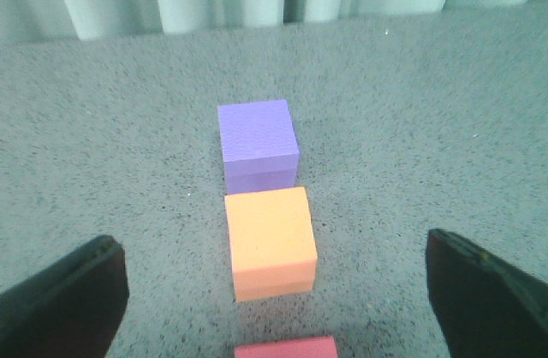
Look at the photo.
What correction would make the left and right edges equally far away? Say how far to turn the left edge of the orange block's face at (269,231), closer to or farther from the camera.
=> turn it farther from the camera by 1°
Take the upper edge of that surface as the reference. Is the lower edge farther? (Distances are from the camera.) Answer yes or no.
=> no
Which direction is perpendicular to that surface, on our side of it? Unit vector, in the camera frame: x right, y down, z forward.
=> [0.02, -0.56, -0.83]
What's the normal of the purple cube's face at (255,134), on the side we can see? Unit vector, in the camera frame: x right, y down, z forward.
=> [0.03, -0.54, -0.84]
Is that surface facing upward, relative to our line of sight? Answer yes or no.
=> yes
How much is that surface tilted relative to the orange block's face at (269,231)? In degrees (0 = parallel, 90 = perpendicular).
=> 1°
